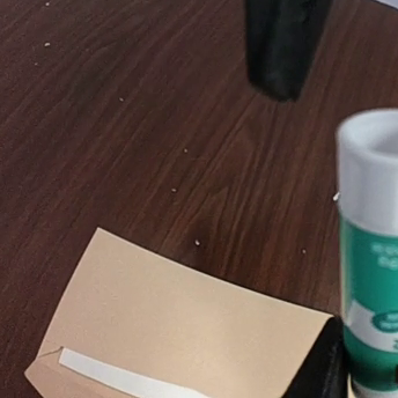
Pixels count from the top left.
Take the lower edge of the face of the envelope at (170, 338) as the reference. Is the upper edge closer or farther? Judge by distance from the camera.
Farther
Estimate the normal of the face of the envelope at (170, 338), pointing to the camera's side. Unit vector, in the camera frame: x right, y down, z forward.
[-0.03, -0.51, -0.86]
